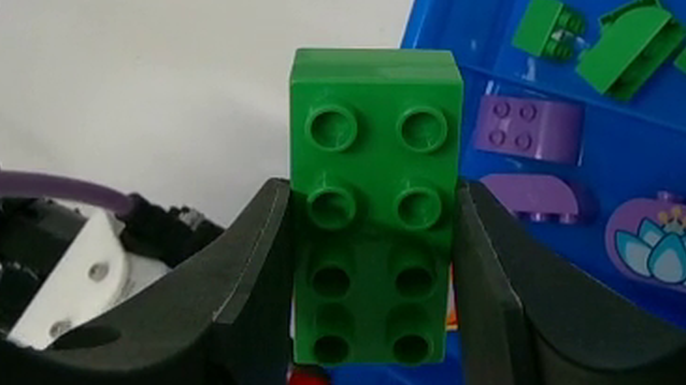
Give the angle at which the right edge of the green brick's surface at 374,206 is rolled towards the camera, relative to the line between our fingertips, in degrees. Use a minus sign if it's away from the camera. -1
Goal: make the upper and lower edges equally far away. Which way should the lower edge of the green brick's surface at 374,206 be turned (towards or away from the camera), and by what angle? Turn it 26 degrees towards the camera.
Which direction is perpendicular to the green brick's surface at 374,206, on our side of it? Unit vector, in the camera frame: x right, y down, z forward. x=-0.02, y=0.42, z=-0.91
